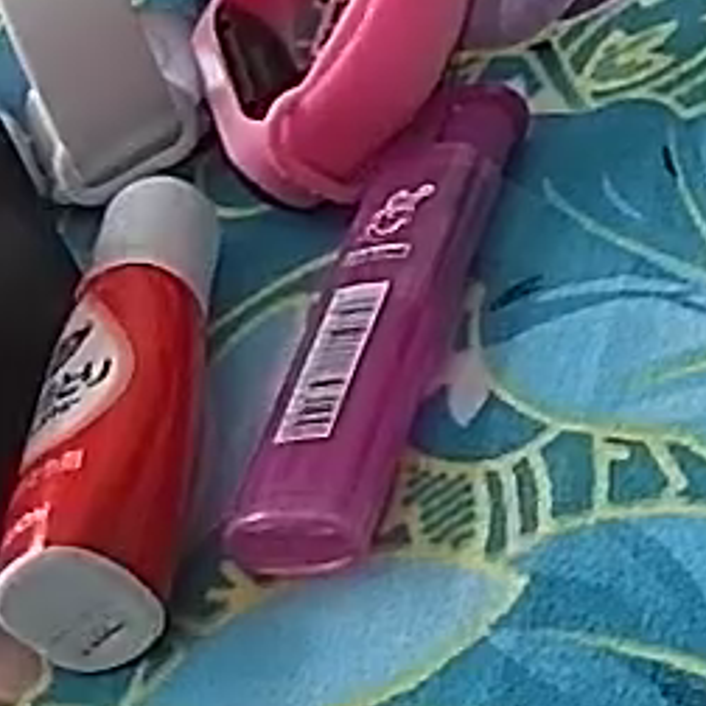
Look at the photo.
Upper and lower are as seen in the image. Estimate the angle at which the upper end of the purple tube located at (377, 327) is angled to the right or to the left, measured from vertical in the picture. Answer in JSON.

{"direction": "right", "degrees": 22}

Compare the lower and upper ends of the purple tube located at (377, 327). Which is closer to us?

the lower end

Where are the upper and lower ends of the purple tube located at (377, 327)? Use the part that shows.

(484, 75) and (283, 584)

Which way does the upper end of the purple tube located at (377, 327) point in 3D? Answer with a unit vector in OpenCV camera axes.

[0.30, -0.73, 0.62]

